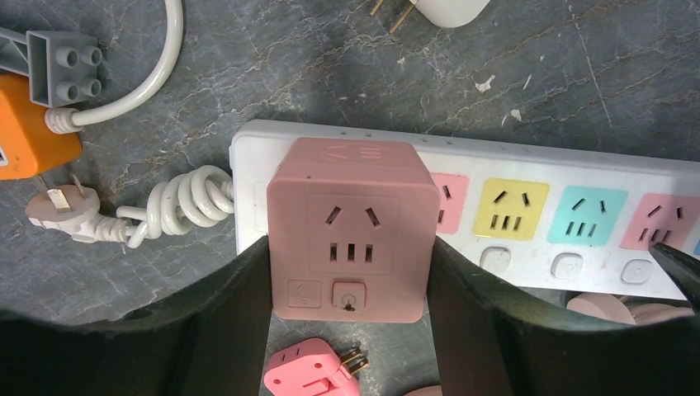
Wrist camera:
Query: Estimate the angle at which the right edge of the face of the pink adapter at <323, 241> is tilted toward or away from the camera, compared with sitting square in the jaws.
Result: 1° away
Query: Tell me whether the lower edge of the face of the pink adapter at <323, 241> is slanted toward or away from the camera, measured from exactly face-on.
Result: away
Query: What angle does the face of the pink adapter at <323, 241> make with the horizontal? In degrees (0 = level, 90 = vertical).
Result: 3°
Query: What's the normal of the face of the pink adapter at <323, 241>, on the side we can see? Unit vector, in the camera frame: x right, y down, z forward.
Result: [0.00, 0.37, -0.93]
